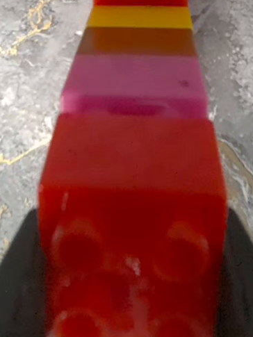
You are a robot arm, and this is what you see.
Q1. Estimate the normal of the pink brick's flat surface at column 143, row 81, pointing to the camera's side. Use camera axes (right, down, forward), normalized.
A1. x=0.01, y=-0.76, z=-0.66

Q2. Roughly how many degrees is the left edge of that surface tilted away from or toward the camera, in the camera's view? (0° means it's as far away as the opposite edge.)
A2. toward by 3 deg

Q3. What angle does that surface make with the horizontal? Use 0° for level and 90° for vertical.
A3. 85 deg

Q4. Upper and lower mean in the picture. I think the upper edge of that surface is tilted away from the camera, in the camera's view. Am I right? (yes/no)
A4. yes

